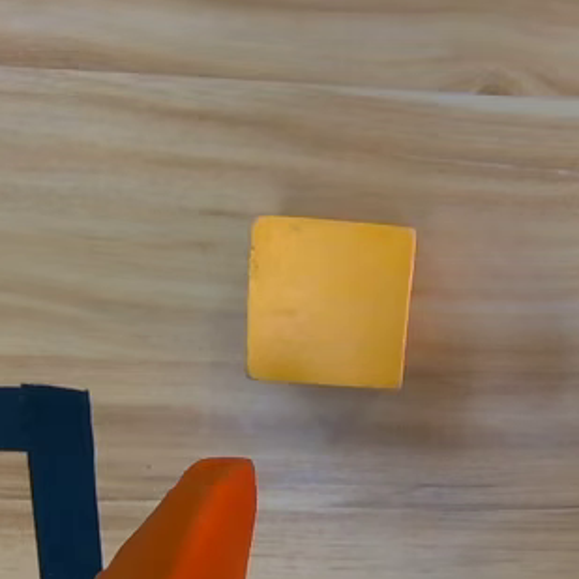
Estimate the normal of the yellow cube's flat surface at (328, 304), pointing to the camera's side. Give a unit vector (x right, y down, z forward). [-0.14, 0.06, -0.99]
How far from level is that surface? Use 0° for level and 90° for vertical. 0 degrees
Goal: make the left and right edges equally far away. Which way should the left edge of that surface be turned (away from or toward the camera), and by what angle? Turn it 5 degrees toward the camera
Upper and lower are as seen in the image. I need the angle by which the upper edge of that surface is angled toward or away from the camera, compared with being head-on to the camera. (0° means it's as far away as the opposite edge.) 5 degrees toward the camera
